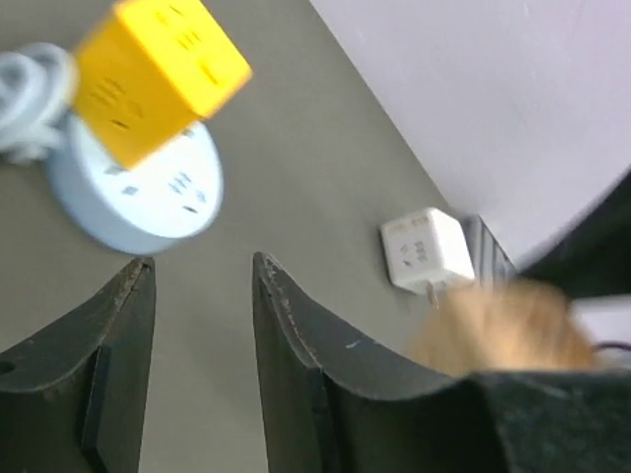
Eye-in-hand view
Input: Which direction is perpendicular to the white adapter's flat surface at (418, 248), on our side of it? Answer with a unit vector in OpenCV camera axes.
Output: [-0.56, -0.17, -0.81]
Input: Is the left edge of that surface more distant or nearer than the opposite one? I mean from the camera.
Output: more distant
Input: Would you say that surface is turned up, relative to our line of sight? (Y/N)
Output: Y
